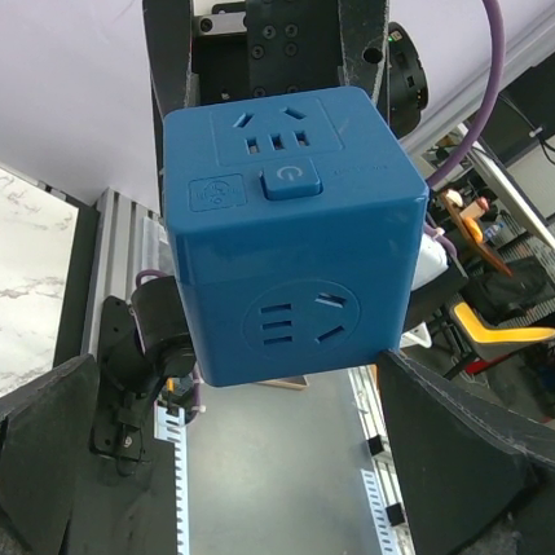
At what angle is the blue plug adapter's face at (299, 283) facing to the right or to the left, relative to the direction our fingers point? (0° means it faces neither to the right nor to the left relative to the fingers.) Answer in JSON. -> {"direction": "right", "degrees": 5}
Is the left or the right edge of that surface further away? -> The right edge
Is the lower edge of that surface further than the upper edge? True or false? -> True
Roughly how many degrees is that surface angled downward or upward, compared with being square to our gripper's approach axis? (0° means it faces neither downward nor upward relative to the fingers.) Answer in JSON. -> {"direction": "up", "degrees": 5}
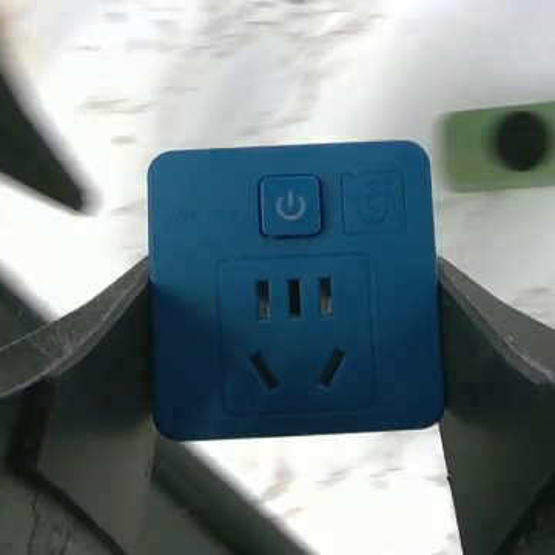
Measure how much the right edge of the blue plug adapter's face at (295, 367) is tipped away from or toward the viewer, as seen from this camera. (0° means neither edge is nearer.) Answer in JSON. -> {"direction": "toward", "degrees": 1}
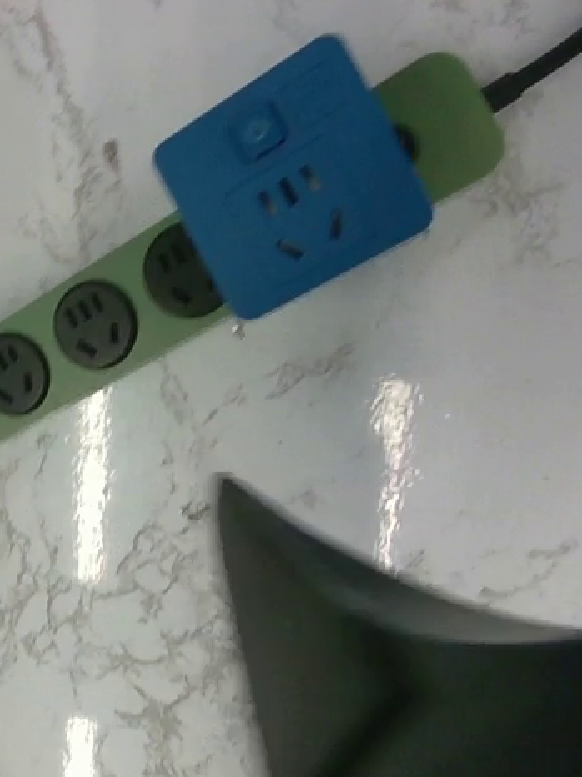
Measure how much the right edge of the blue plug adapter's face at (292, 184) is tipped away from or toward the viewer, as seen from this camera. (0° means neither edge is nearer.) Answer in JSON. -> {"direction": "toward", "degrees": 5}
